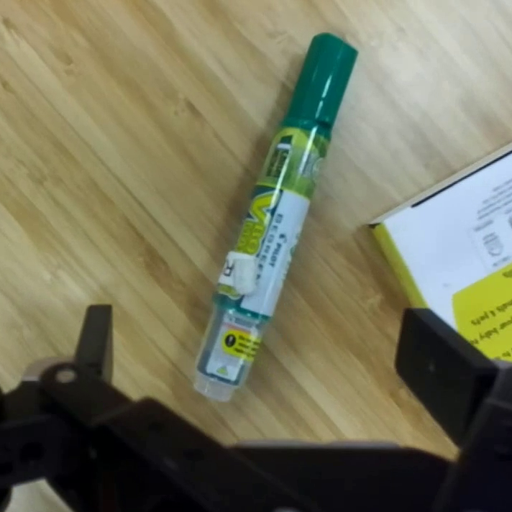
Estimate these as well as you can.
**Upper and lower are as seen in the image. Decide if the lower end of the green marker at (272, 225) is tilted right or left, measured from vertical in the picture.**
left

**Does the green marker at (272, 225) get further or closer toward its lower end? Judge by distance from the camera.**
closer

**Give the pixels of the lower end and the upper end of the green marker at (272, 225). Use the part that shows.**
(211, 398) and (340, 35)

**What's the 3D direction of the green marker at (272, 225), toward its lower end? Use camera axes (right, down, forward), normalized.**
x=-0.33, y=0.94, z=-0.09

